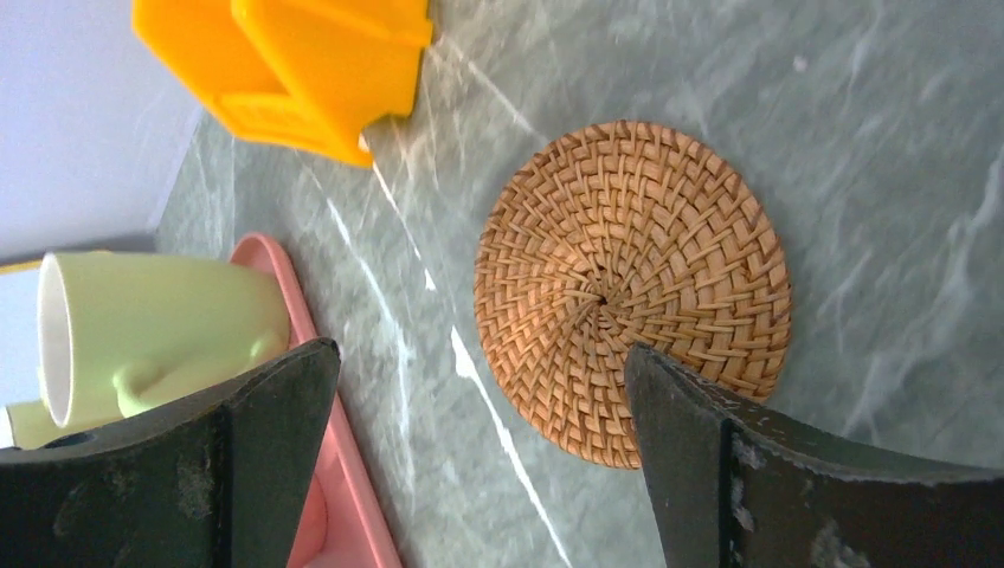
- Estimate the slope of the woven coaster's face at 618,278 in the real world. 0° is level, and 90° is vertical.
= 7°
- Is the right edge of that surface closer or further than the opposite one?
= closer
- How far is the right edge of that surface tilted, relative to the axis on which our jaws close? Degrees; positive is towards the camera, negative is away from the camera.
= 33
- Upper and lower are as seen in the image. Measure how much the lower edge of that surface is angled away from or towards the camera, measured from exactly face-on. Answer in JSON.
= {"direction": "away", "degrees": 2}
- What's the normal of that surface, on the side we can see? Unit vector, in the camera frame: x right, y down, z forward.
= x=-0.55, y=0.03, z=-0.84
